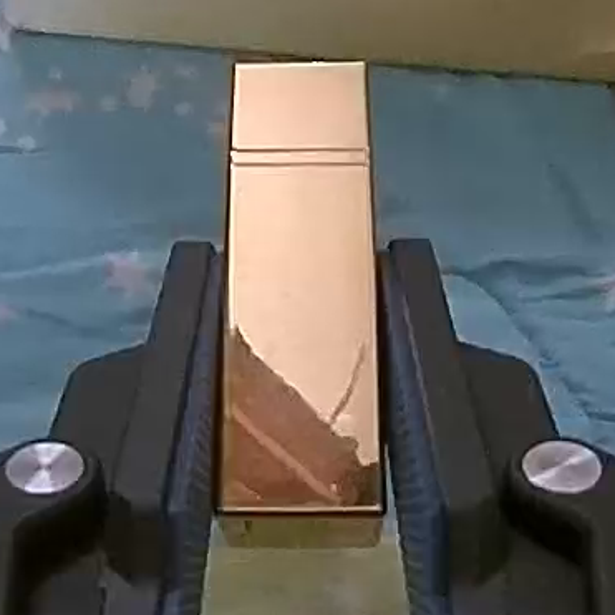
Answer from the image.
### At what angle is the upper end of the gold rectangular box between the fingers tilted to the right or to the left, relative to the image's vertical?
To the left by 1 degree

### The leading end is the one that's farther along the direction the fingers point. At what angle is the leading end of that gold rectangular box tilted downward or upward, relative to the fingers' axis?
Upward by 40 degrees

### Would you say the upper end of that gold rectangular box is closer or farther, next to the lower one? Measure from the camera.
Farther

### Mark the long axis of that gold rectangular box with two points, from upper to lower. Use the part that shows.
<294, 63> and <304, 536>

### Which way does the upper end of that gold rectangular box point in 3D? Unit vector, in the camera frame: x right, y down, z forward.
(-0.02, -0.95, 0.30)

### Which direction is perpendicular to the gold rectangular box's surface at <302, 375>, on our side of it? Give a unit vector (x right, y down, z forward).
(0.01, -0.26, -0.96)

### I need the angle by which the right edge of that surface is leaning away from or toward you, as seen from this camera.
0 degrees

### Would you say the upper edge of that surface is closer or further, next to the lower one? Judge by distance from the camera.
Further

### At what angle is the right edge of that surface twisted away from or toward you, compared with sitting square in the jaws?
0 degrees

